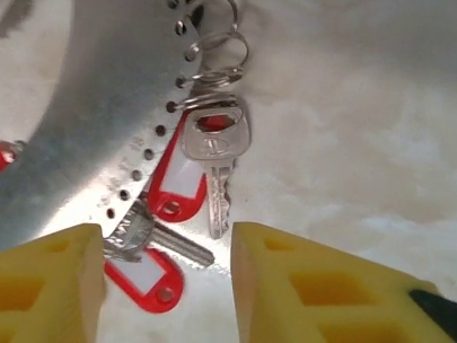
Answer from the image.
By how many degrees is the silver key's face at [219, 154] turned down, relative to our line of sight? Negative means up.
18
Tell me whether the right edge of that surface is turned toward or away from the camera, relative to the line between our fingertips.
toward
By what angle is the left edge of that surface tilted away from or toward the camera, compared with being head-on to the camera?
away by 4°
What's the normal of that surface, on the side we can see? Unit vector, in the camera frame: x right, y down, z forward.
(-0.04, 0.35, -0.94)
